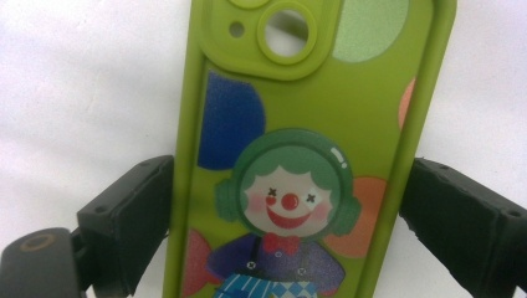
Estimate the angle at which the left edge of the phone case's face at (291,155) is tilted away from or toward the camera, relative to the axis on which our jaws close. 1° toward the camera
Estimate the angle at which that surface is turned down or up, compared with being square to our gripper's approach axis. 5° up
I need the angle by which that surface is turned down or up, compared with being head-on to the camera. 14° down
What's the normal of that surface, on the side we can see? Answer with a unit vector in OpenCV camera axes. (0.03, 0.22, -0.98)
